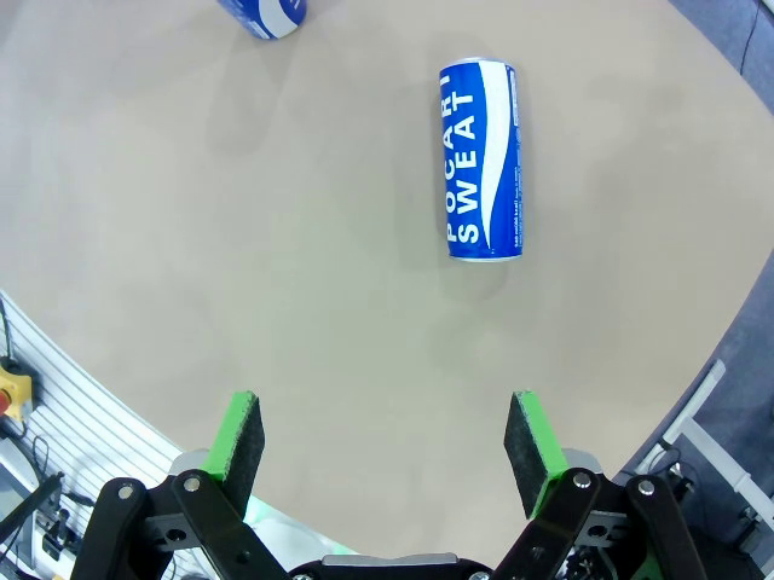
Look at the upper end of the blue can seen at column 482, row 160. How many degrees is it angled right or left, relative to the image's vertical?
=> 2 degrees left
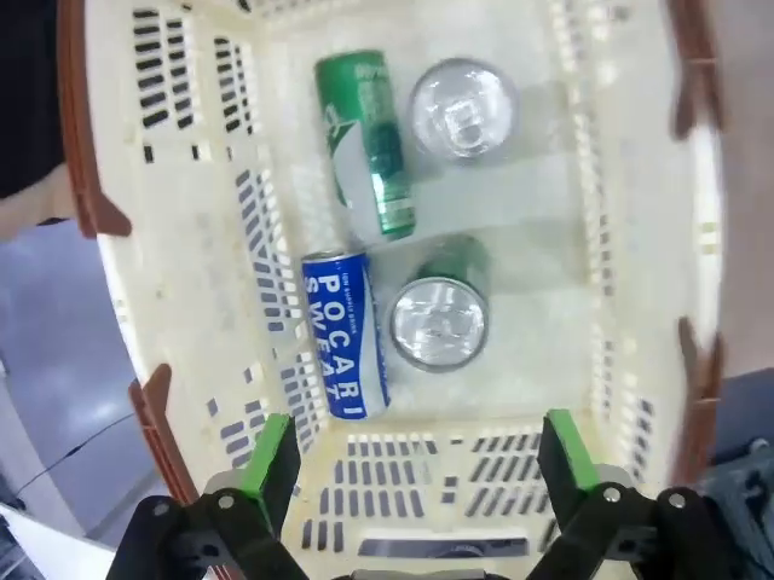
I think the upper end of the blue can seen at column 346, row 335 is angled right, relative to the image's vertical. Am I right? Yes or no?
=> no
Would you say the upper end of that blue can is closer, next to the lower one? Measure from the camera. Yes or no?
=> yes
